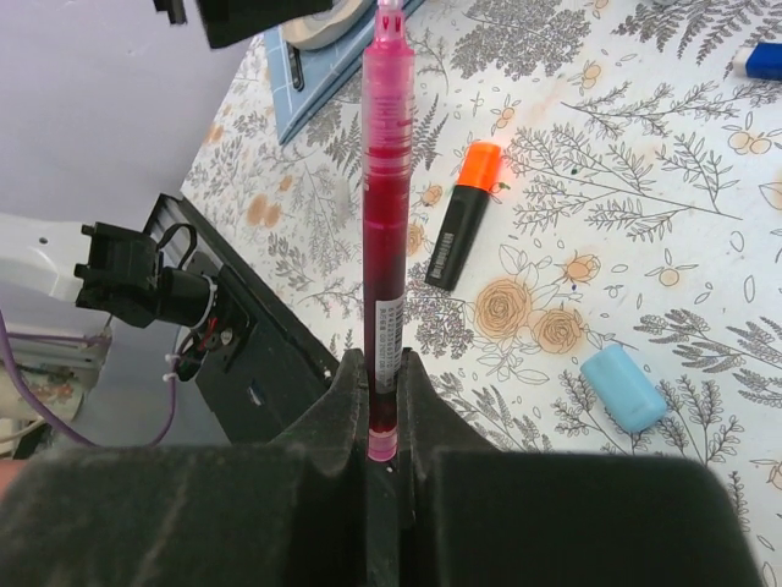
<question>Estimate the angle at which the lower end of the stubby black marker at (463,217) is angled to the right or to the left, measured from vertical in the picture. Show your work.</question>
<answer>Ends: lower (437,287); upper (490,143)
Result: to the left by 20°</answer>
